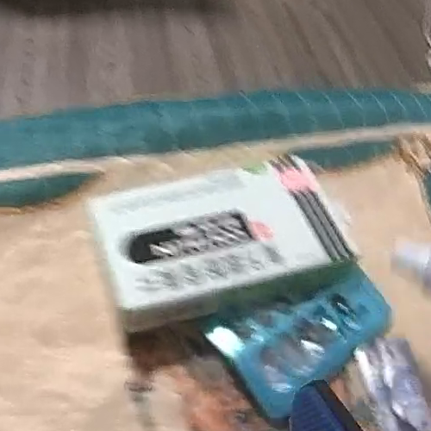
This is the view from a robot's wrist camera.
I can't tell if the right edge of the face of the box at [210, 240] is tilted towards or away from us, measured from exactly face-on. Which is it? away
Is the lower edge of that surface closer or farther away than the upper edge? closer
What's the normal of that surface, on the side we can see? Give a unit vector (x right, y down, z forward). [0.14, -0.65, -0.75]
